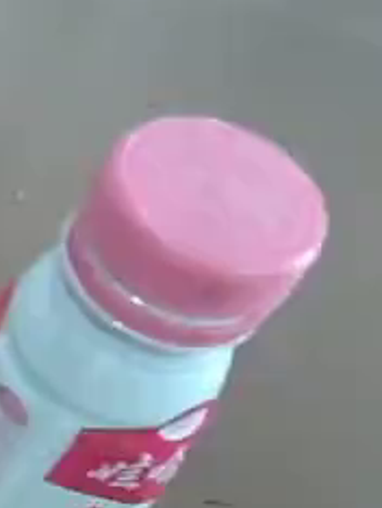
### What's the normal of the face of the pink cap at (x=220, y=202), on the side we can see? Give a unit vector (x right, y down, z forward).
(0.44, -0.59, -0.67)

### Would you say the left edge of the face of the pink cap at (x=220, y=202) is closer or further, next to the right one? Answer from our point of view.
closer

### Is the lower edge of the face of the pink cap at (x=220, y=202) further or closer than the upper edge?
closer

